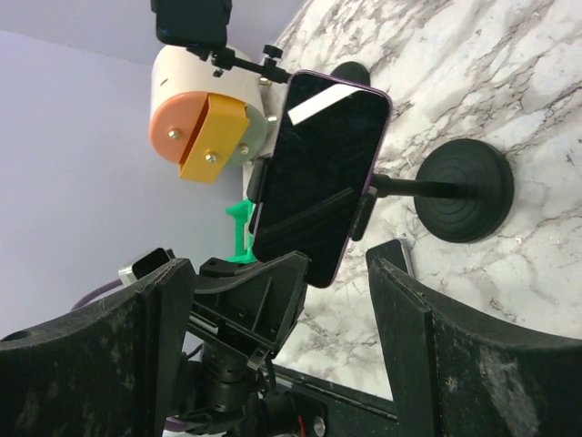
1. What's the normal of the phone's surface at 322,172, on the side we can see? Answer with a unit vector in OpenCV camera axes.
[-0.36, 0.32, -0.88]
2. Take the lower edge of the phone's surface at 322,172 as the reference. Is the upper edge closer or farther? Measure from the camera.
closer
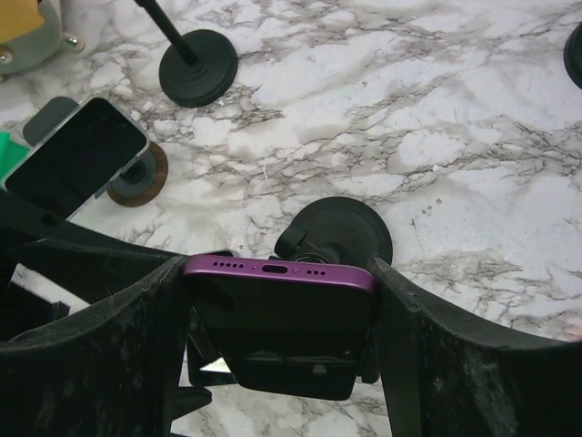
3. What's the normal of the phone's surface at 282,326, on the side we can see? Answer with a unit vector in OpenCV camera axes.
[-0.14, 0.63, -0.76]
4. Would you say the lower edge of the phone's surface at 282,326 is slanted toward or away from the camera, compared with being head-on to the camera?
away
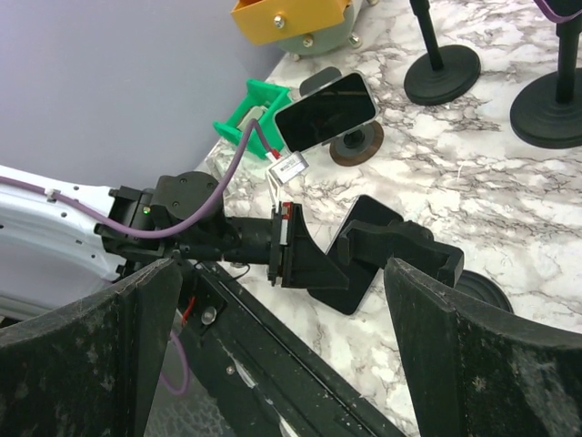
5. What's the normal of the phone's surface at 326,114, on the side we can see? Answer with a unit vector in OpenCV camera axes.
[-0.31, 0.42, -0.85]
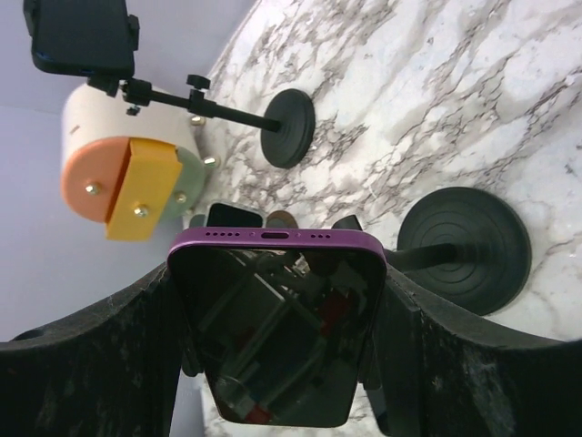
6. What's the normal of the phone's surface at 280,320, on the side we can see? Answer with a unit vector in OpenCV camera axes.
[-0.05, 0.50, -0.87]
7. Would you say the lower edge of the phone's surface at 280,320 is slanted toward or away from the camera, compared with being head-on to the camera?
away
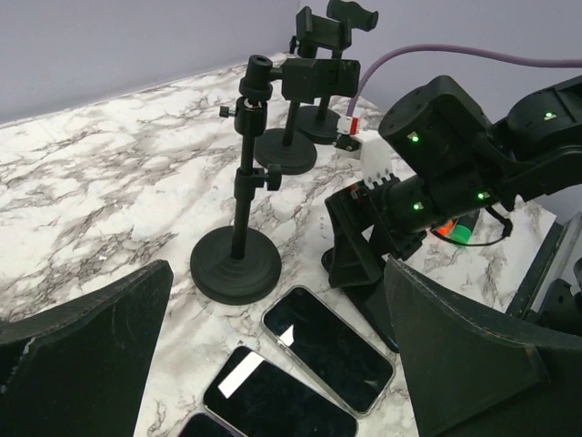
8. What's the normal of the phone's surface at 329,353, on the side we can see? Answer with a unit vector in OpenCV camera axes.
[0.18, -0.65, -0.74]
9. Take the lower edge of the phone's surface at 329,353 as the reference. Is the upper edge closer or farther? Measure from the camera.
farther
